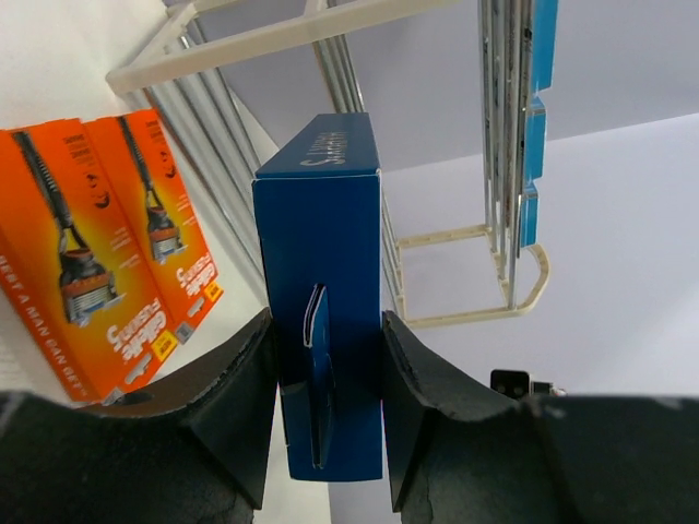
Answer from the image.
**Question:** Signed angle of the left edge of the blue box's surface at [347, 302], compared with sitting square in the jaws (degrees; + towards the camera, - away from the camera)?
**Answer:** -1

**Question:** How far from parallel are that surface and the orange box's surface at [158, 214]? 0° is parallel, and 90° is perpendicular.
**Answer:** 85 degrees

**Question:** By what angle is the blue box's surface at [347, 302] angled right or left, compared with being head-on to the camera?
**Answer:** left by 2 degrees

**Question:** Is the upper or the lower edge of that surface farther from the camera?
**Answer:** the lower edge

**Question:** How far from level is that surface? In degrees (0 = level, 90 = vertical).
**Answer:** 85 degrees

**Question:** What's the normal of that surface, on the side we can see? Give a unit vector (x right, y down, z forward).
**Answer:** x=-0.03, y=0.38, z=-0.92

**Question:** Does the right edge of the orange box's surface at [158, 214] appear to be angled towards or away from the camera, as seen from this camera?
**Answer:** away from the camera

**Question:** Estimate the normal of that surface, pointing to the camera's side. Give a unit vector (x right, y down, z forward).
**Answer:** x=0.97, y=-0.15, z=-0.19

